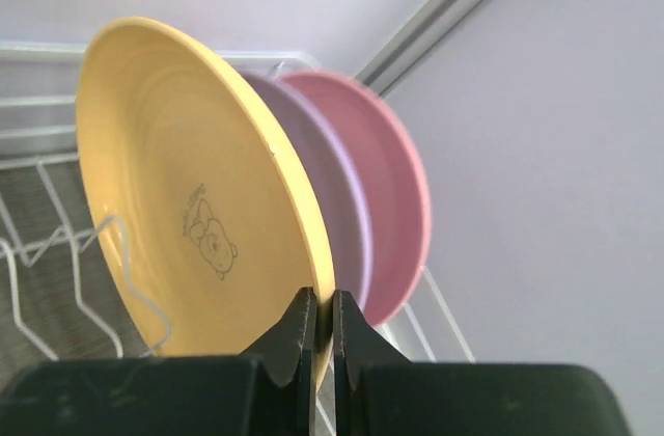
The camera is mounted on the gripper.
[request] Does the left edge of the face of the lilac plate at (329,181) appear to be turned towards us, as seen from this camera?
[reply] No
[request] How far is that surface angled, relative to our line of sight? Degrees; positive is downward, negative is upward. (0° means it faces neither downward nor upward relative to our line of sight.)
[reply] 11
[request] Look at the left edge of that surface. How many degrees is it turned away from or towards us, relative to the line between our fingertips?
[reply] 43 degrees away from us
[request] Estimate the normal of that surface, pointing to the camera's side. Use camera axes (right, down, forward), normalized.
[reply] [-0.68, 0.20, -0.71]
